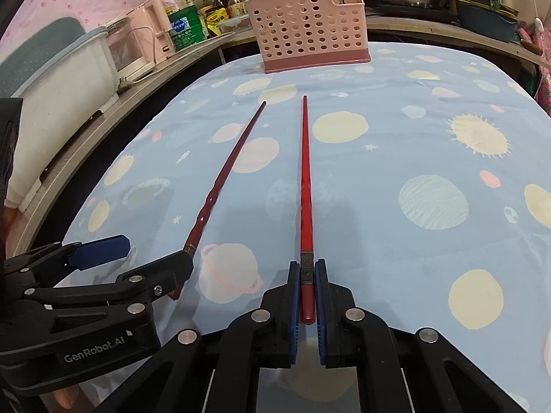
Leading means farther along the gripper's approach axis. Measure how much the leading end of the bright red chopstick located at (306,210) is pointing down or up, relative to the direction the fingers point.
35° up
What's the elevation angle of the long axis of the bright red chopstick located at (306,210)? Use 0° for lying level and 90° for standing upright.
2°
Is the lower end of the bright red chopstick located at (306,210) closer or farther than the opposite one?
Closer
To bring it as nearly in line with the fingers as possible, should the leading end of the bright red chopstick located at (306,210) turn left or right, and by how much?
Turn it 2° right
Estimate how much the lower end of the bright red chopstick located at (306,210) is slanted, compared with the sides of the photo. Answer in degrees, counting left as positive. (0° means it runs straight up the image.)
-1
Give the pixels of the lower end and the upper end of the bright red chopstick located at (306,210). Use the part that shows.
(309,324) and (304,95)
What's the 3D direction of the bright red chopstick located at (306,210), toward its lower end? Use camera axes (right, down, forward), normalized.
(-0.07, 0.75, -0.65)
